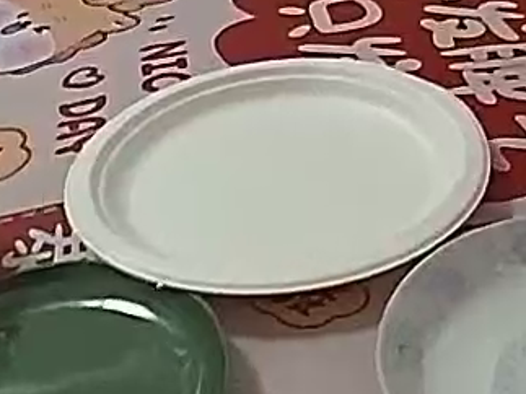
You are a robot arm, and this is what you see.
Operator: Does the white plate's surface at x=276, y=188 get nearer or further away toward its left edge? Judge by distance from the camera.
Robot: Further away
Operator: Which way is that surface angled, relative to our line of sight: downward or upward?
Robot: Up
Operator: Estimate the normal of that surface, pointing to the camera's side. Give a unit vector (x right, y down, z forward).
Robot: x=-0.14, y=-0.79, z=-0.59
